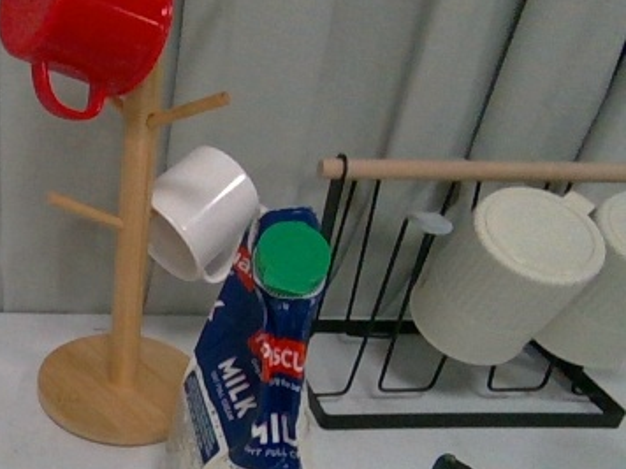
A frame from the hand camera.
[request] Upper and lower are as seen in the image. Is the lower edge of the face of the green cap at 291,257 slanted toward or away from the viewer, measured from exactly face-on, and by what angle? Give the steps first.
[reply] Normal (right, down, forward): (0.23, -0.53, -0.81)
Result: toward by 31 degrees
